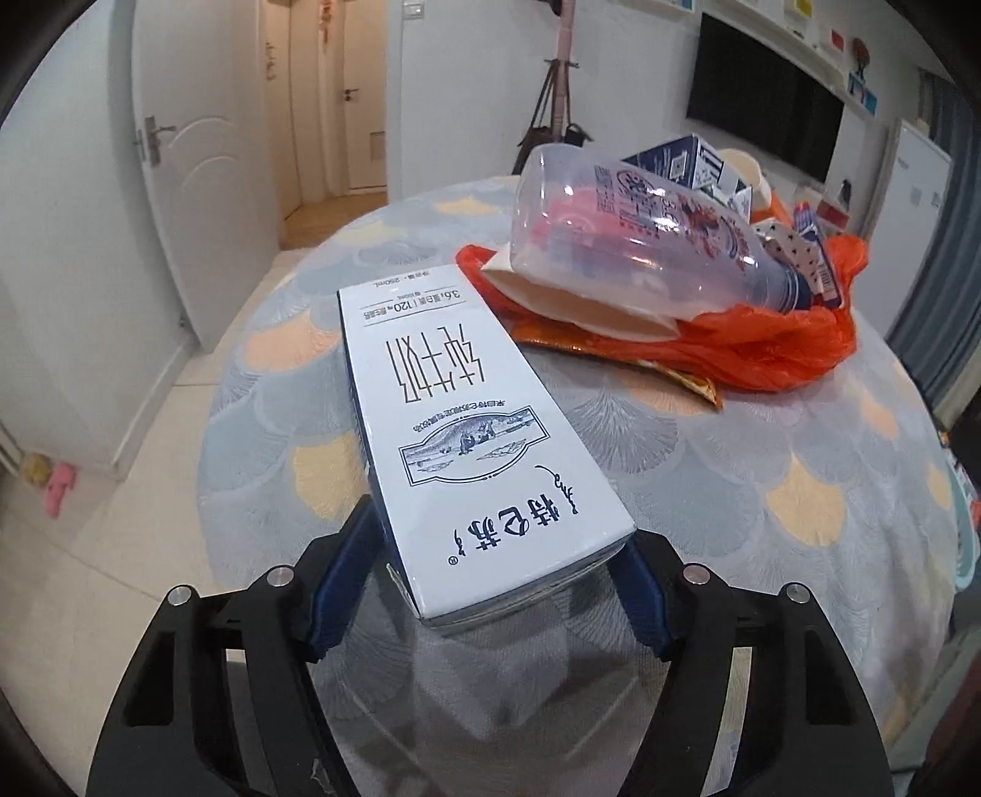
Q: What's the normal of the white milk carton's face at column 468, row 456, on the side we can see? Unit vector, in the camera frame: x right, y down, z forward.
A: x=0.01, y=-0.67, z=-0.74
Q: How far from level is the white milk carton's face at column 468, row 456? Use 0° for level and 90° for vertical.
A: 1 degree
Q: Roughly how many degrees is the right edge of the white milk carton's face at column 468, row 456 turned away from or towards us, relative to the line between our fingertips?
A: 0 degrees
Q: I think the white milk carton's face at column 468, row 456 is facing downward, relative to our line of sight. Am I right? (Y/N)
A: N
